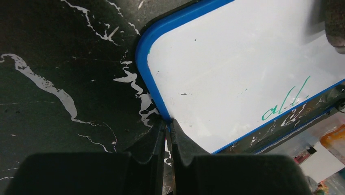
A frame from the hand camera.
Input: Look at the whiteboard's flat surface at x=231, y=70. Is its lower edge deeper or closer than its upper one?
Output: deeper
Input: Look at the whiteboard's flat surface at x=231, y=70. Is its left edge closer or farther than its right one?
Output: closer
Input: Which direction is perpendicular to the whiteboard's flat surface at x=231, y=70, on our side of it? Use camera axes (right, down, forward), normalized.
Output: [0.41, 0.66, -0.63]
